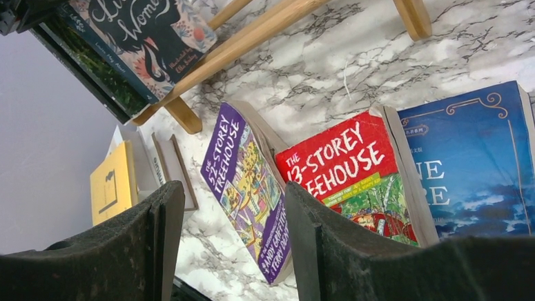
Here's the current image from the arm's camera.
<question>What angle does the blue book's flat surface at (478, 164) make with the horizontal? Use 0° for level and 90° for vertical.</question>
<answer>4°</answer>
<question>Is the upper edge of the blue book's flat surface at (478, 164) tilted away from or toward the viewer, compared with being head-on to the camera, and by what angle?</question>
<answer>2° toward</answer>
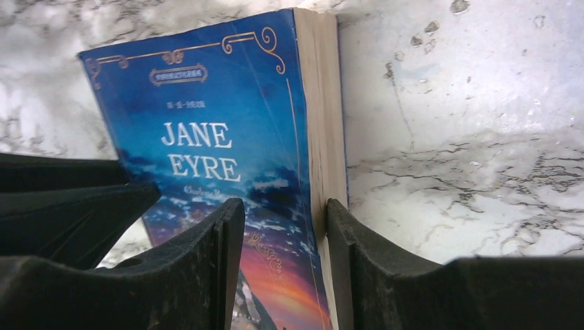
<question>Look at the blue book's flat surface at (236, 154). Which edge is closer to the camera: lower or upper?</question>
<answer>upper</answer>
